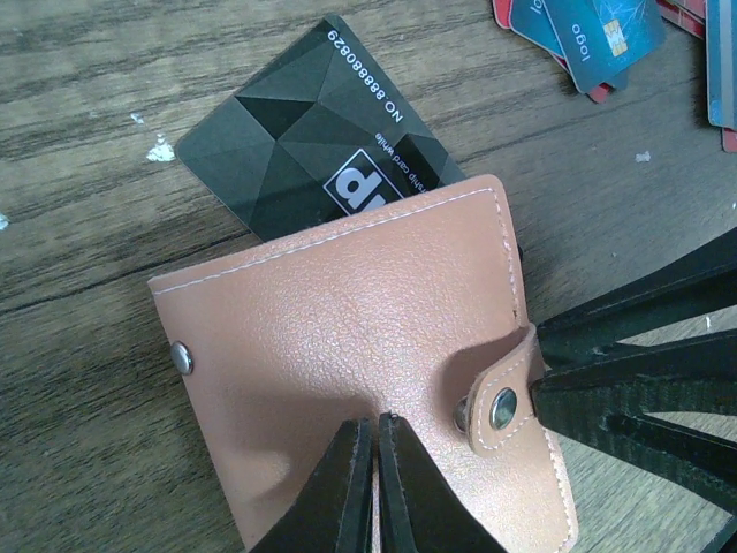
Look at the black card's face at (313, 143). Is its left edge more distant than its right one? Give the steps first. Normal (right, down, forward): x=0.42, y=-0.01, z=-0.91
Result: Nope
